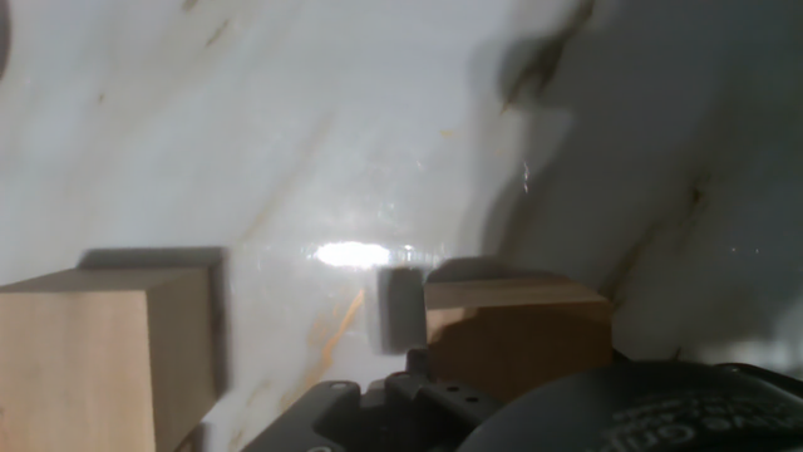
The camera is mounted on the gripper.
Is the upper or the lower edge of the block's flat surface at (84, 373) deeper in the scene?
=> lower
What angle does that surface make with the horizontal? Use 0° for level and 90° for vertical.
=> 1°
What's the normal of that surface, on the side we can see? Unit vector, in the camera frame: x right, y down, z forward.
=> x=-0.03, y=0.09, z=-1.00
